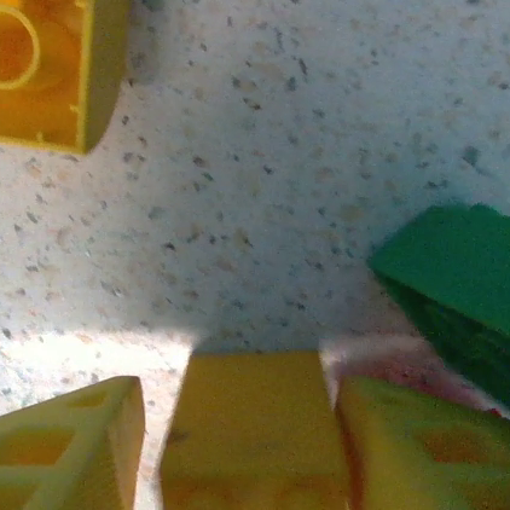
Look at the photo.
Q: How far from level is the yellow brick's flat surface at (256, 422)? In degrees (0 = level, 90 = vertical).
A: 85°.
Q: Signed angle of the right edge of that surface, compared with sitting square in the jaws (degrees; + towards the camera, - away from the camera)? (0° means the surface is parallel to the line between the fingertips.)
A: 2
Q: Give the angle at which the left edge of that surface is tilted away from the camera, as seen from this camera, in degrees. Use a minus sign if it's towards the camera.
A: 4
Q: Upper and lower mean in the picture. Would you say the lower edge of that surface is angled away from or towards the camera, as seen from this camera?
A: Towards the camera.
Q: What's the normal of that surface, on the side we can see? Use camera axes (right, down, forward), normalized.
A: (-0.04, -0.97, -0.23)
